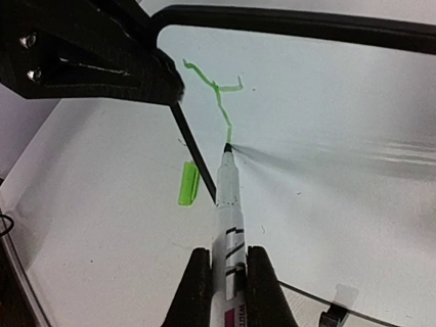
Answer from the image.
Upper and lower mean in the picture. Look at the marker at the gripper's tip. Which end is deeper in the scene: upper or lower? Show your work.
Ends: lower (228, 326); upper (229, 142)
Axis, upper to lower (right, down, forward): [-0.03, 0.64, -0.77]
Result: Upper.
